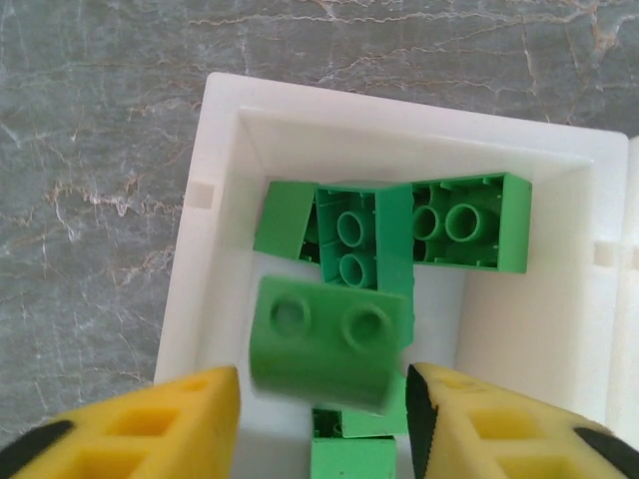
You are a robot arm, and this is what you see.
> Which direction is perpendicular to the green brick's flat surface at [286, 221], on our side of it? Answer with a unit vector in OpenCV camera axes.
(-0.54, -0.09, -0.84)
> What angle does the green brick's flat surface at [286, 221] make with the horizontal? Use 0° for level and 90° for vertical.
35°
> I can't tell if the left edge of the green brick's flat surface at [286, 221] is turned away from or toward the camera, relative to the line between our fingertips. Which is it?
away
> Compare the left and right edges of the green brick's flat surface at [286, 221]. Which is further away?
left
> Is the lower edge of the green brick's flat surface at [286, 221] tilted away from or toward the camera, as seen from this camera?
toward
